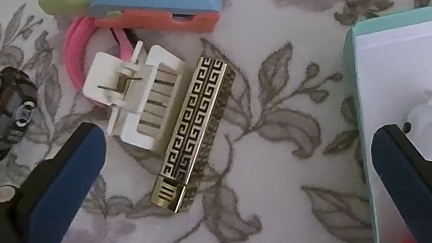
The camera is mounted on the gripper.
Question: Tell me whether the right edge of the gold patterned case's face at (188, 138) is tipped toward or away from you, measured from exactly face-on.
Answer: toward

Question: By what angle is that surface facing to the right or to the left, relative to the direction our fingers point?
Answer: left by 14°

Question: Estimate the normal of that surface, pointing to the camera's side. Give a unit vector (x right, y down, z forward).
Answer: x=-0.24, y=-0.15, z=-0.96

